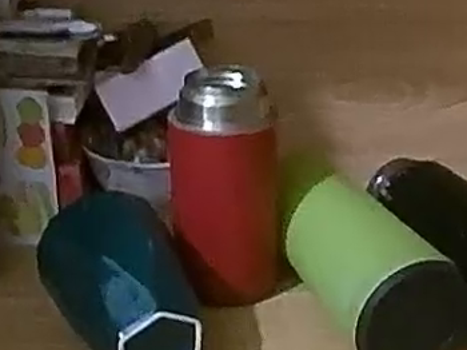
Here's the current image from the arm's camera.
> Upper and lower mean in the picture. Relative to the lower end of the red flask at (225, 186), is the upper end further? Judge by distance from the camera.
no
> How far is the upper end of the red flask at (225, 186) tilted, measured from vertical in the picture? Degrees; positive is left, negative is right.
5
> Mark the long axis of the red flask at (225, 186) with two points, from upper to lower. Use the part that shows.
(216, 67) and (235, 304)
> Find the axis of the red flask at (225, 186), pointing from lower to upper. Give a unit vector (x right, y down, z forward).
x=-0.07, y=-0.94, z=-0.33
